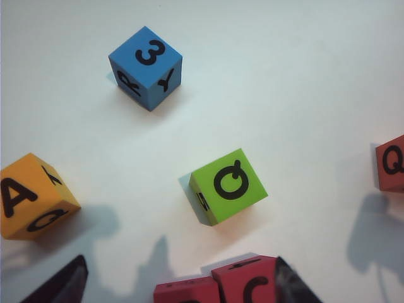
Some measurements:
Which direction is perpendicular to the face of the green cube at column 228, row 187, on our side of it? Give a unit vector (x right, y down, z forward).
x=0.10, y=-0.29, z=-0.95

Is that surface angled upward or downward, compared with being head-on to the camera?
up

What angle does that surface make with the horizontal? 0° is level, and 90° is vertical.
0 degrees

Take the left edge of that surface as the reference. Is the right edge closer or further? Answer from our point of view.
further

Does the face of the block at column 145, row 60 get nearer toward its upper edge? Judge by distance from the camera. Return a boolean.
false

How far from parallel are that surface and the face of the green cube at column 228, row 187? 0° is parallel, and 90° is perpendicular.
1 degree

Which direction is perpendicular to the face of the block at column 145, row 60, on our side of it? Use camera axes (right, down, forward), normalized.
x=0.10, y=-0.28, z=-0.95

